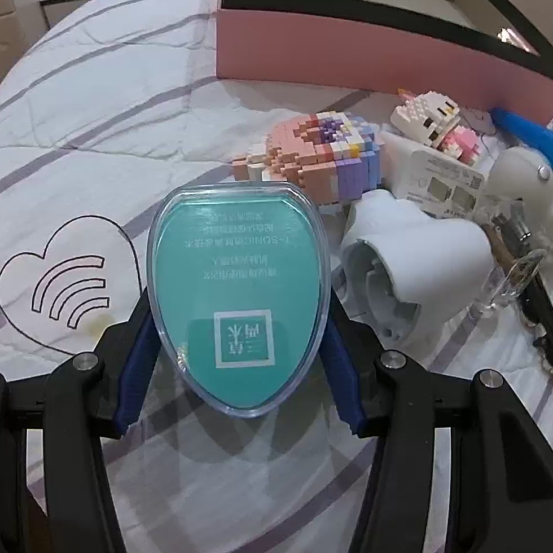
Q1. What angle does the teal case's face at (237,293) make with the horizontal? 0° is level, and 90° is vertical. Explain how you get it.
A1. Normal (right, down, forward): [0.15, -0.23, -0.96]
Up: [0.15, -0.34, -0.93]
Result: 6°.

